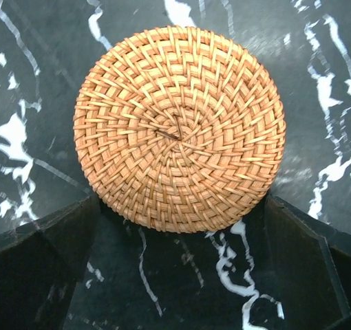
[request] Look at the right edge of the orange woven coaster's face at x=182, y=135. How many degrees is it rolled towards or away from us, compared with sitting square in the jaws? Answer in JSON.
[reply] {"direction": "towards", "degrees": 3}
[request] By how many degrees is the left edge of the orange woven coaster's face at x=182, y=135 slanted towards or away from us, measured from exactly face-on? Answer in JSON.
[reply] {"direction": "away", "degrees": 4}
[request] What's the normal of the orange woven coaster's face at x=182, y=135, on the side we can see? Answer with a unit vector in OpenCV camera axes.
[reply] x=-0.10, y=0.13, z=-0.99
